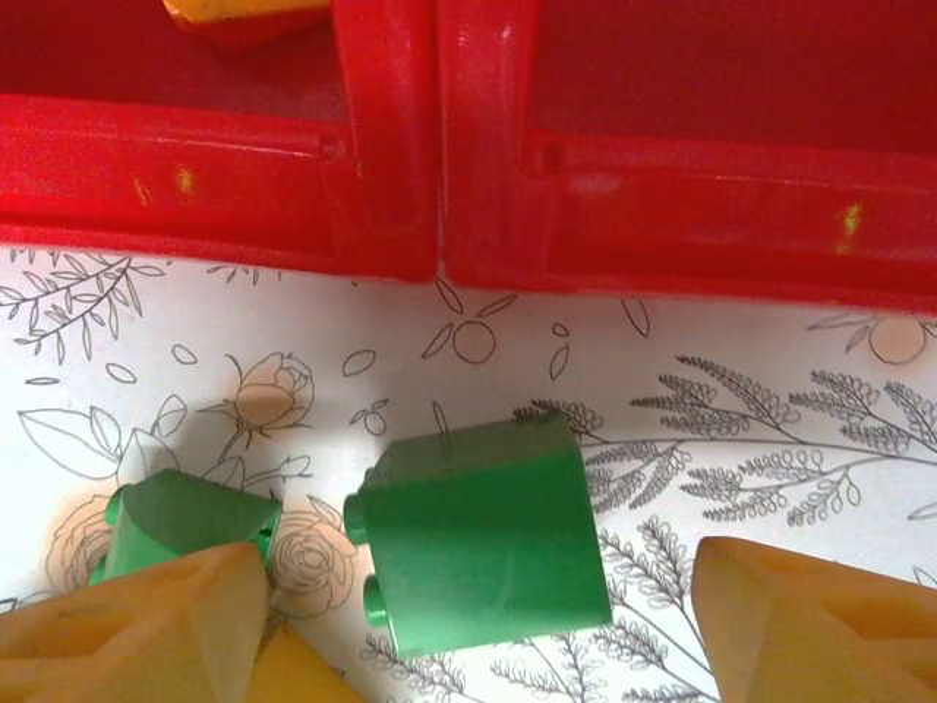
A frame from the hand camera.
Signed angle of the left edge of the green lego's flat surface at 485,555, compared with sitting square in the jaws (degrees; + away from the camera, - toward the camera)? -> 3
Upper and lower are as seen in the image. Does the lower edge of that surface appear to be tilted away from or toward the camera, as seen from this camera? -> Away
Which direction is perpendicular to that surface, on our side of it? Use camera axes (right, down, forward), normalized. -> [-0.06, 0.11, -0.99]
